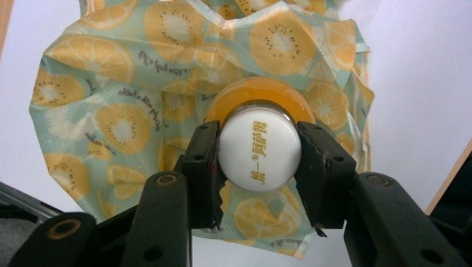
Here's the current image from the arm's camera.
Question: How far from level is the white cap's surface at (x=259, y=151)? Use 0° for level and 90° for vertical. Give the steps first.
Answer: Normal (right, down, forward): (-0.07, 0.19, -0.98)
Up: (-0.10, 0.15, -0.98)
Result: 3°

